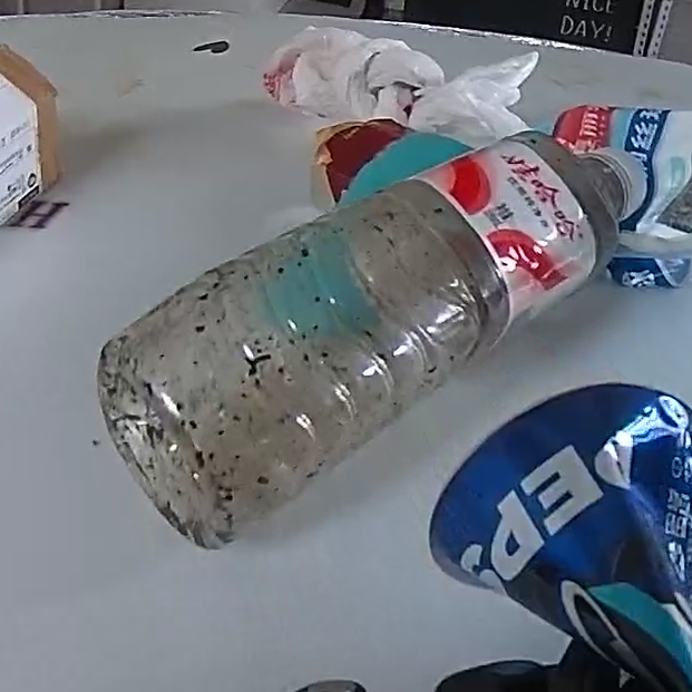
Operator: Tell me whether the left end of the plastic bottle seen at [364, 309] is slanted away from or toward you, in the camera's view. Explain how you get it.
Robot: Ends: left [132, 473]; right [610, 163]
Axis, right to left (right, down, forward): [-0.72, 0.47, -0.51]
Result: toward
